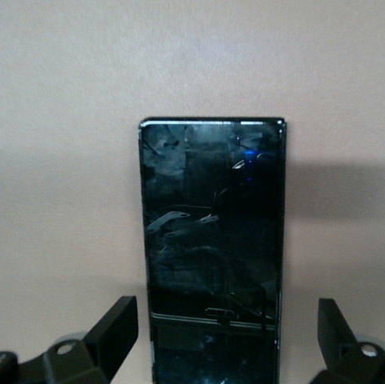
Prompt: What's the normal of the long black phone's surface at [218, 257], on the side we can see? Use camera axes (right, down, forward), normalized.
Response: x=-0.20, y=0.19, z=-0.96

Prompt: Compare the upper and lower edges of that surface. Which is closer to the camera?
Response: upper

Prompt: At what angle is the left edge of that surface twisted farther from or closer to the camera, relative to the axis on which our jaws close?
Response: farther by 2°

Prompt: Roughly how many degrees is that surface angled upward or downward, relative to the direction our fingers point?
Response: down by 4°

